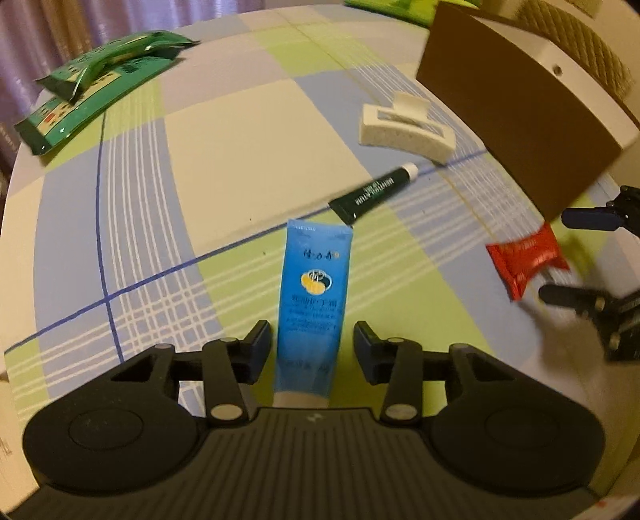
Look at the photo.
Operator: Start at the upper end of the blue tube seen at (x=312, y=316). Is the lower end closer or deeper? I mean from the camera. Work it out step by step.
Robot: Ends: lower (x=302, y=409); upper (x=321, y=222)
Axis, upper to lower (right, down, forward): x=-0.10, y=0.99, z=0.11
Result: Deeper.
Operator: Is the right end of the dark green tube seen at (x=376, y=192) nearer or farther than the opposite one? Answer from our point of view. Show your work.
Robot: Ends: right (x=418, y=168); left (x=335, y=217)
Axis, left to right (right, down, forward): x=0.82, y=-0.53, z=0.24
Result: Farther.
